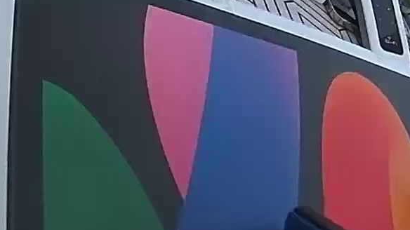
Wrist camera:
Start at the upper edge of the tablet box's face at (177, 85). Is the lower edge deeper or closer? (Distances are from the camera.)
Closer.

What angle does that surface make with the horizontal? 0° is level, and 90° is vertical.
11°.

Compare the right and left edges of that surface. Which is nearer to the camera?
Left.

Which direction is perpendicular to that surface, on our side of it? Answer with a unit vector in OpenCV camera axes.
(0.54, -0.40, -0.75)

